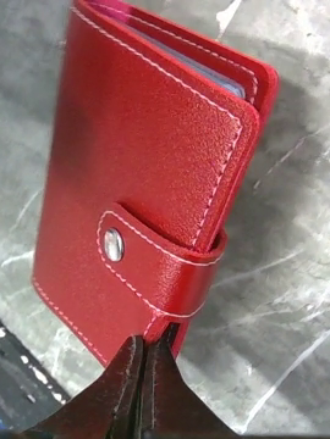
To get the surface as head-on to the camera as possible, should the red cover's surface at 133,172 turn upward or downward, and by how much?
turn it upward by 8°
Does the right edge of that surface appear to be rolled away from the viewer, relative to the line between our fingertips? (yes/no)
no
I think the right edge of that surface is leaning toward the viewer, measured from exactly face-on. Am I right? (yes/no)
yes
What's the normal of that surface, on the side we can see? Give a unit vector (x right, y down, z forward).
[-0.73, 0.15, -0.67]
